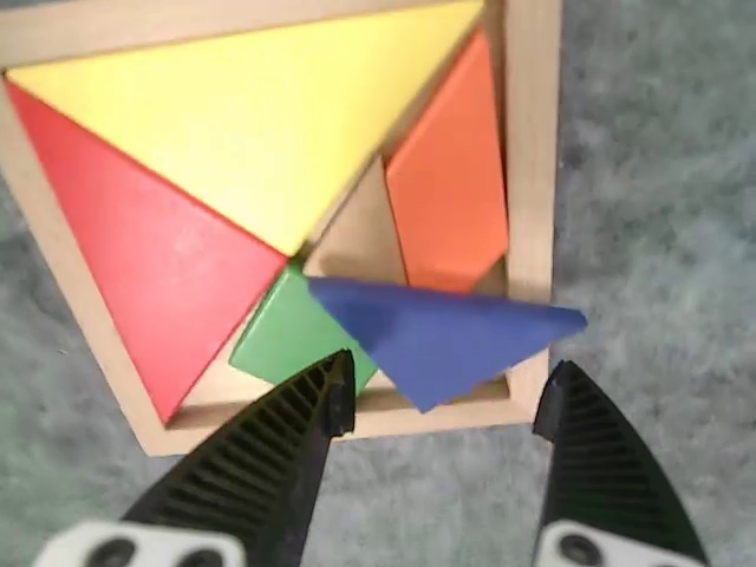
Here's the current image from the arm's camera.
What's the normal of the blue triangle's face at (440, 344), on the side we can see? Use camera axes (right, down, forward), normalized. (-0.10, 0.59, -0.80)
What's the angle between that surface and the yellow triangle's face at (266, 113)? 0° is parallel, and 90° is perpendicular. 8 deg.
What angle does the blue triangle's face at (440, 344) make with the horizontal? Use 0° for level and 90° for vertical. 8 deg.
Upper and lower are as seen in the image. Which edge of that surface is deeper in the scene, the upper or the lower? The lower edge.
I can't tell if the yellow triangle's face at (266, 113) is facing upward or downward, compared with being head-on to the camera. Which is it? Downward.
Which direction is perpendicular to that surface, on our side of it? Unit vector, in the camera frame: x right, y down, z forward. (-0.04, 0.48, -0.88)
